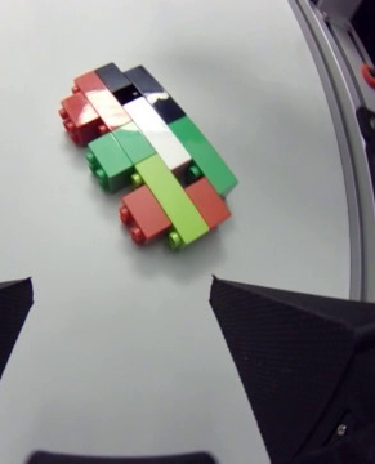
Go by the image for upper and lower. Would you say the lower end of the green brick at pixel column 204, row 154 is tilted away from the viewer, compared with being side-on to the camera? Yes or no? no
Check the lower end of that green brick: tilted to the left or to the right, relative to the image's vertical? right
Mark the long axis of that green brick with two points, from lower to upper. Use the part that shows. column 230, row 191 and column 176, row 118
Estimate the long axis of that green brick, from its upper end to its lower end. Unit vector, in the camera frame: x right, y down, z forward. x=0.55, y=0.83, z=-0.08
